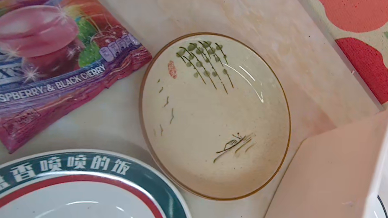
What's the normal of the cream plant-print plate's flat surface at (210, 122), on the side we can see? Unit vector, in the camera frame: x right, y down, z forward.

[0.38, -0.22, -0.90]

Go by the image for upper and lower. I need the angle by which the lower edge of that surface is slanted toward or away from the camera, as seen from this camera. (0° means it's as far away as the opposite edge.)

Toward the camera by 12°

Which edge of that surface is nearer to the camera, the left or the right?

The left edge

